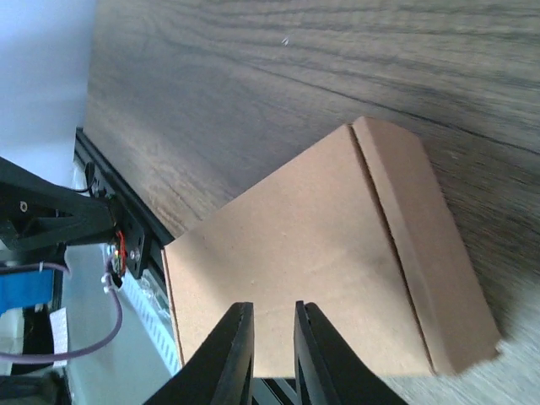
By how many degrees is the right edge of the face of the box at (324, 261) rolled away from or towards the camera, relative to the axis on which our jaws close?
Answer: 48° towards
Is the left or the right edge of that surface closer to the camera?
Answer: right
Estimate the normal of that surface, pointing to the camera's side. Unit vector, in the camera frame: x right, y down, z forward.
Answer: (-0.74, 0.00, -0.67)
